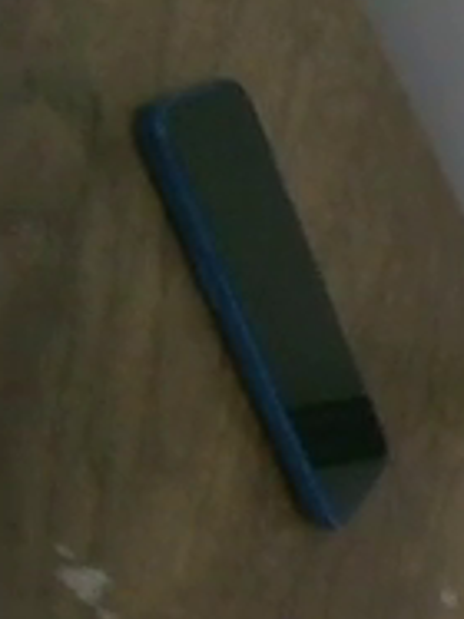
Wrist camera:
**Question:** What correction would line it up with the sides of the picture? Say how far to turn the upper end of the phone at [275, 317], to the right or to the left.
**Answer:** Turn it 22 deg right.

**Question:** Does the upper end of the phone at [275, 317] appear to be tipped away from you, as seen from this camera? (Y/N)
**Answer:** N

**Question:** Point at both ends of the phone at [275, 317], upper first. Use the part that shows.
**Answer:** [180, 84] and [357, 521]

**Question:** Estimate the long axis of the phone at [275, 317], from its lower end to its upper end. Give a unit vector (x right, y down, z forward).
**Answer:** [-0.30, -0.93, -0.20]

